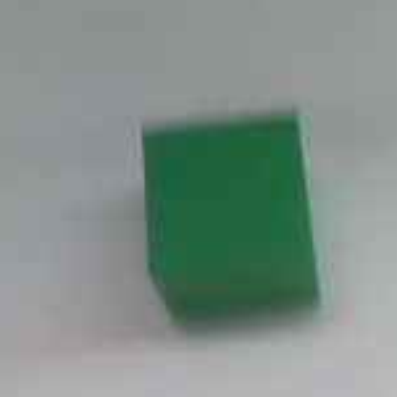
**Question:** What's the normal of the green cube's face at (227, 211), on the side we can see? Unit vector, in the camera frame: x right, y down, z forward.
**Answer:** (-0.11, -0.34, -0.93)

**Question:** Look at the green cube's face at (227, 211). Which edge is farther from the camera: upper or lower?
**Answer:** Upper

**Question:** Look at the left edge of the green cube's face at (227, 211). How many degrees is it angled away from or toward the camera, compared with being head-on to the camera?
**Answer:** 6° away

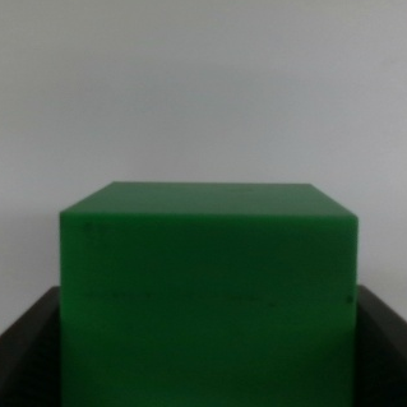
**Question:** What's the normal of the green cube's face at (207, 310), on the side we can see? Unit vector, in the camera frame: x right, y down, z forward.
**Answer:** (0.03, 0.17, -0.98)

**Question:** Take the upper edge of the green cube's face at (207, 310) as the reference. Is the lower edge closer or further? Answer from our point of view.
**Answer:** Further

